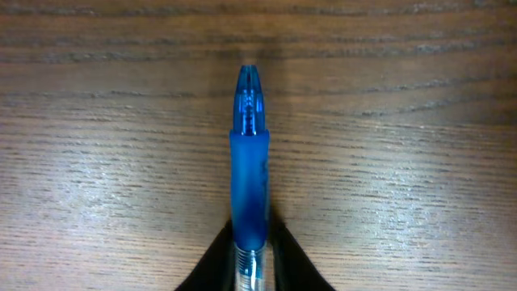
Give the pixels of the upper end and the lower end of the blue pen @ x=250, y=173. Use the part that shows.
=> x=248, y=65 and x=252, y=290
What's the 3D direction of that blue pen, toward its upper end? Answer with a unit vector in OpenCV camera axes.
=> x=0.00, y=-0.94, z=-0.35
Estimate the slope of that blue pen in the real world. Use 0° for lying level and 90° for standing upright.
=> 6°.
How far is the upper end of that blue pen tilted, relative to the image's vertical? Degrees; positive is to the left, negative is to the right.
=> 1
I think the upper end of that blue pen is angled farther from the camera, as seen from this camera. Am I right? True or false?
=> False.
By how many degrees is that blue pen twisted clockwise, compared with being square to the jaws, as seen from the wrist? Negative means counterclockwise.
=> -1
